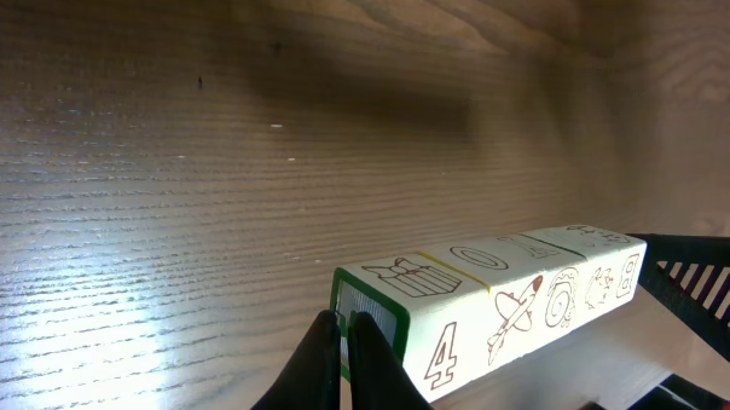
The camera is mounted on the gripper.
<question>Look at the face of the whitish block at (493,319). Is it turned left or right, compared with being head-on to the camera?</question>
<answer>right</answer>
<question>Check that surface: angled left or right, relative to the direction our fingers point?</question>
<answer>right</answer>
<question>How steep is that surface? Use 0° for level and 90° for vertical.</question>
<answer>1°</answer>
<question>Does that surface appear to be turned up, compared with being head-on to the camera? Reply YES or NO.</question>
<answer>NO</answer>
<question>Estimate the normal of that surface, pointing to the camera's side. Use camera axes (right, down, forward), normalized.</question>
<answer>[0.60, 0.23, -0.76]</answer>
